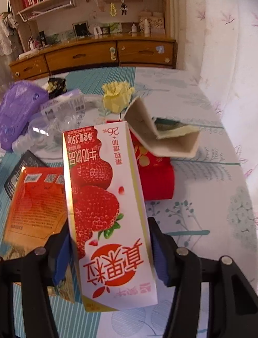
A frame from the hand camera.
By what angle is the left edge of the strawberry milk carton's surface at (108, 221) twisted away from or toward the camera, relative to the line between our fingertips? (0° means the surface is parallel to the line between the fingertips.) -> Away from the camera by 4 degrees
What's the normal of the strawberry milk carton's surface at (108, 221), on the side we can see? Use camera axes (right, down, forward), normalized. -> [0.05, -0.31, -0.95]
